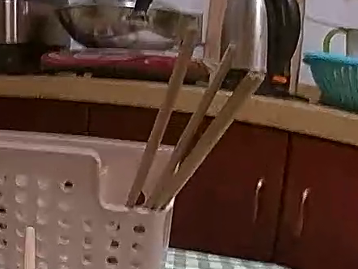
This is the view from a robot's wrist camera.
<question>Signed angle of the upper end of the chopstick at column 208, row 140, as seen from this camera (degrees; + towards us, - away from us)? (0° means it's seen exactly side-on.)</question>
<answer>31</answer>
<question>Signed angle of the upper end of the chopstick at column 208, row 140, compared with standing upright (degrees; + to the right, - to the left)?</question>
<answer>29</answer>
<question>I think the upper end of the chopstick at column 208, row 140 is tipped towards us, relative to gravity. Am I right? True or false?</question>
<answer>True</answer>
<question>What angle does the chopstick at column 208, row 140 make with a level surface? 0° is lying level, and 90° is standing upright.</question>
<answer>53°</answer>
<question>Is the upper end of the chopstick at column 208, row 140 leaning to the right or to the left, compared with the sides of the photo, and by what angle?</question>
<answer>36° to the right</answer>
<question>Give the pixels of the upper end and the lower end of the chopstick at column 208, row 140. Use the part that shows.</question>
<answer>column 259, row 69 and column 155, row 211</answer>
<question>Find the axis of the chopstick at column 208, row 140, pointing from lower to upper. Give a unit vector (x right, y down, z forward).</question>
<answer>[0.48, -0.71, -0.51]</answer>
